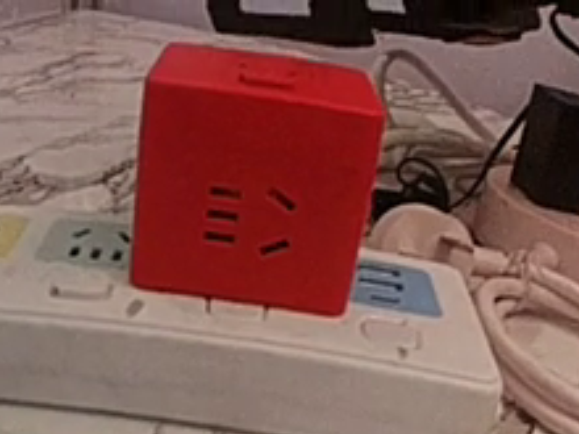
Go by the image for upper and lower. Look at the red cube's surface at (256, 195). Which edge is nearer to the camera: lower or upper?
upper

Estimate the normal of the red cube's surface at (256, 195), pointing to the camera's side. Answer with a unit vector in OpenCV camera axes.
[0.01, 0.38, -0.92]

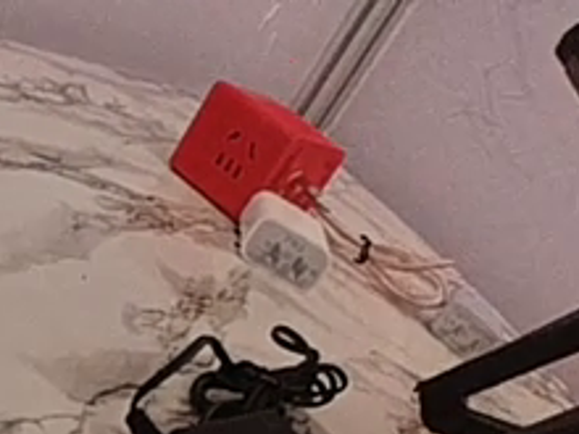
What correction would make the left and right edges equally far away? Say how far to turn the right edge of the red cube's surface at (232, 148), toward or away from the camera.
turn it 32 deg away from the camera

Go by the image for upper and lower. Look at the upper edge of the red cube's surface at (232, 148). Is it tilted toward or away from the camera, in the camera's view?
away

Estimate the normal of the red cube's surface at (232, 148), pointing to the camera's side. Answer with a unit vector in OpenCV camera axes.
[-0.47, -0.09, -0.88]

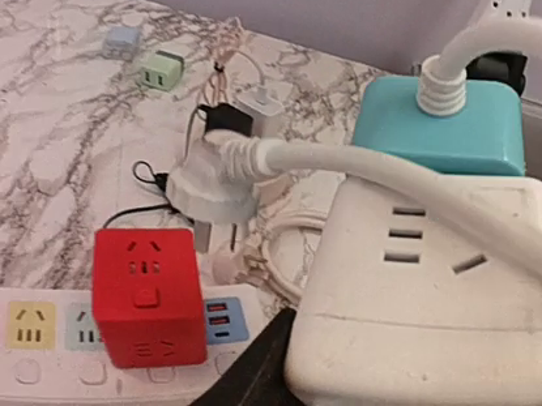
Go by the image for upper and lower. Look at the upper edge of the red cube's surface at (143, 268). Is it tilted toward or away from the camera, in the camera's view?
away

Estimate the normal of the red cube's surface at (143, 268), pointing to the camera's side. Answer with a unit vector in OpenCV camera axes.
[0.13, -0.69, -0.71]

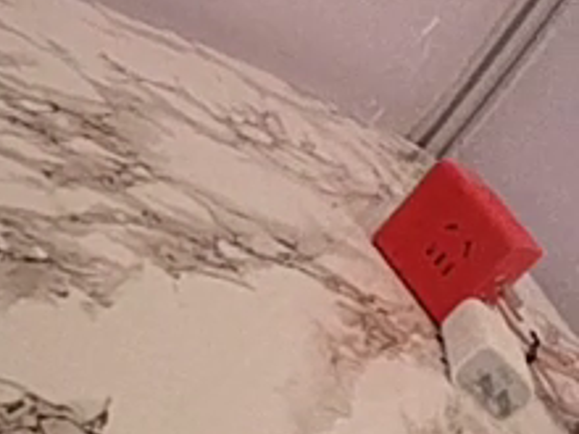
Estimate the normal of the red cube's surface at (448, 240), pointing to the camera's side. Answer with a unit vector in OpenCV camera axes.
[-0.49, -0.06, -0.87]

